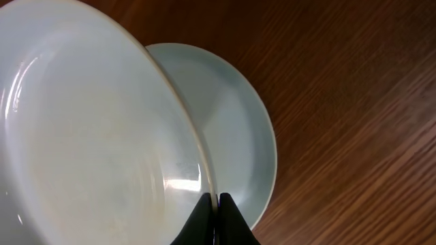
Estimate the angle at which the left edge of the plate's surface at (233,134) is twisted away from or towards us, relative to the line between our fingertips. Away by 15 degrees.
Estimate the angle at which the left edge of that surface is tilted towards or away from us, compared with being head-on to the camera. Away by 11 degrees.
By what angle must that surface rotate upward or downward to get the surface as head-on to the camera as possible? Turn it up by 8 degrees.
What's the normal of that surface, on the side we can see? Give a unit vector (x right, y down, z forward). (-0.26, 0.09, -0.96)
